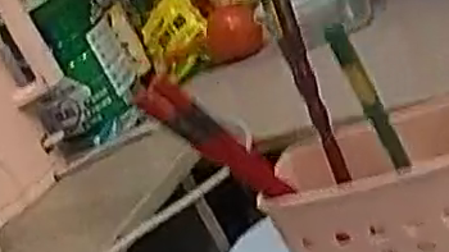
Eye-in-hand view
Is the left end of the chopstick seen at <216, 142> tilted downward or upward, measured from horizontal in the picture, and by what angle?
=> up by 39°
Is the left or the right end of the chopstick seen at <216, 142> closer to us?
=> left
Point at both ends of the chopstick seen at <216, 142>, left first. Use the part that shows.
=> <144, 84> and <288, 199>
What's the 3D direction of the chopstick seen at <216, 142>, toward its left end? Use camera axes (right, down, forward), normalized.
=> x=-0.73, y=-0.59, z=-0.34
